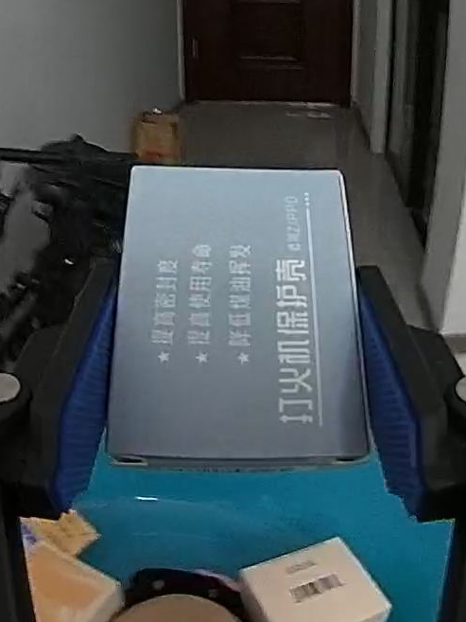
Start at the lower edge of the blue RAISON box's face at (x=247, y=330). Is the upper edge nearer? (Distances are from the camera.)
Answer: no
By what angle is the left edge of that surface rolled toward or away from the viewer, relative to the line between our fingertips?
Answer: toward the viewer by 2°
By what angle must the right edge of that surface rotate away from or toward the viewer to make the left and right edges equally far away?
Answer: turn it toward the viewer by 3°
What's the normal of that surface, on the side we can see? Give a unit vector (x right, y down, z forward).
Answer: (0.03, -0.37, -0.93)
